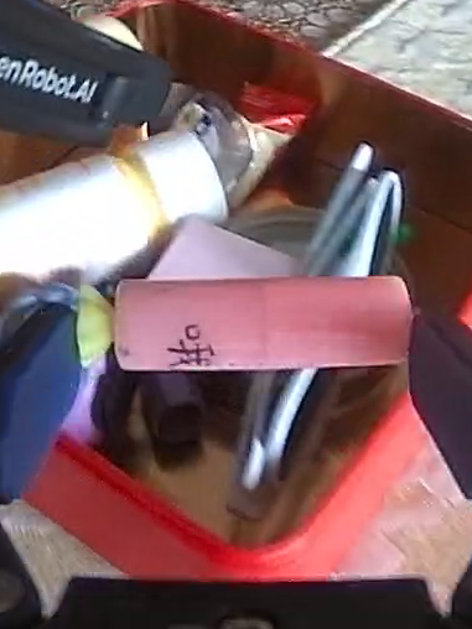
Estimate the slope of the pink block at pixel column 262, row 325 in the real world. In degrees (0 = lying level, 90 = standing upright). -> 0°.
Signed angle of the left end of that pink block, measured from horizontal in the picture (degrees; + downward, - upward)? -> 2
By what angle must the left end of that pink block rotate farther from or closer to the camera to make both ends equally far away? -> Turn it farther from the camera by 4°.
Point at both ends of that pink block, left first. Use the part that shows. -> column 113, row 328 and column 411, row 319
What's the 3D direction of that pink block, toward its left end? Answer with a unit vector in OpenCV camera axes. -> x=-1.00, y=0.03, z=-0.04
